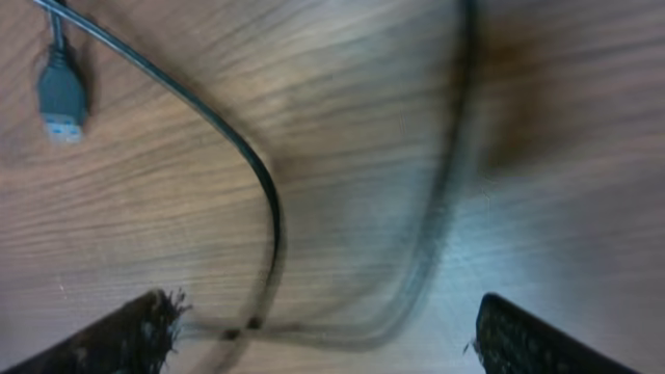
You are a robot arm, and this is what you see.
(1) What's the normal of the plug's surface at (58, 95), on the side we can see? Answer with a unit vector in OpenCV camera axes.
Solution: x=-0.11, y=0.41, z=-0.90
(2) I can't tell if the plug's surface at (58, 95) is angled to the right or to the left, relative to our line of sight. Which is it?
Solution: To the left
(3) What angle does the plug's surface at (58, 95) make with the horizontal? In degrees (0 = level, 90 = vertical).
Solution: 10°
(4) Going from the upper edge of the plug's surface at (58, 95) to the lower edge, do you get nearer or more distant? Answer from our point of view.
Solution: More distant
